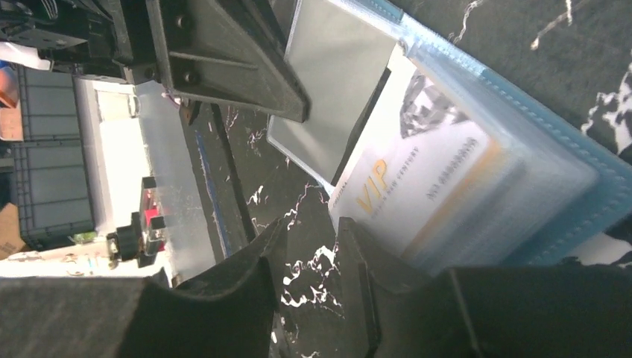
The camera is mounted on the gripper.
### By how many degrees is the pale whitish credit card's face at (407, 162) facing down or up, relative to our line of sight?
Down by 1 degree

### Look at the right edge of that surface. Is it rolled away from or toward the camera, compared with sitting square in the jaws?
Toward

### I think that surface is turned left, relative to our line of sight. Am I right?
Yes

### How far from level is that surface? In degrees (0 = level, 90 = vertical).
6 degrees

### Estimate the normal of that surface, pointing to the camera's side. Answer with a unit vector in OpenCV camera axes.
x=-0.86, y=0.04, z=-0.51

